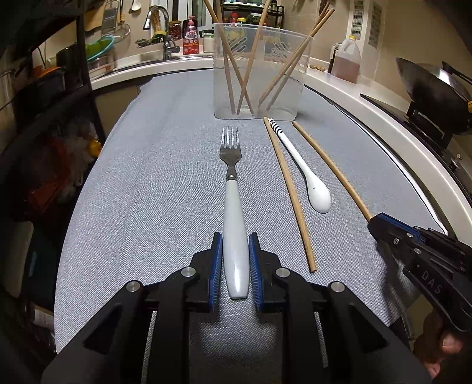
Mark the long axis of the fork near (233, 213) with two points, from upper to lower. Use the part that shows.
(229, 127) and (237, 298)
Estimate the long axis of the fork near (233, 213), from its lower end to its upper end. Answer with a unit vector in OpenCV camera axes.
(-0.04, -0.69, 0.73)
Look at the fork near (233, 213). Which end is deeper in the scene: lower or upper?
Upper.
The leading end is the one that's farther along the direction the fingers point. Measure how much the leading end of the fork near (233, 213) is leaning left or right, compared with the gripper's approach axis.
3 deg left.
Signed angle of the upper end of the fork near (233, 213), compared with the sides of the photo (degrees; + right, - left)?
-3
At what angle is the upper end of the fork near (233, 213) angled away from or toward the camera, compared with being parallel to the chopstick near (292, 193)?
3 deg away.
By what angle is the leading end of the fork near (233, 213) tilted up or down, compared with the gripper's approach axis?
28 deg up.
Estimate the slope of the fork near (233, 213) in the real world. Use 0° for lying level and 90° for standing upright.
4 deg.
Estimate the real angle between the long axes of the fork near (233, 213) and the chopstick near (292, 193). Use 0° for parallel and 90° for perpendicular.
3 deg.
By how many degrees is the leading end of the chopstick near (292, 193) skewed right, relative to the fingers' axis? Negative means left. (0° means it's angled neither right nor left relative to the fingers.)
-2
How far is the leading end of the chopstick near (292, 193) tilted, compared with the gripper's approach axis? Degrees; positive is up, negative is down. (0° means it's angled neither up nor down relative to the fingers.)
31
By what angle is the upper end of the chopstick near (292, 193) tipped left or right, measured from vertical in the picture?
18 deg left.
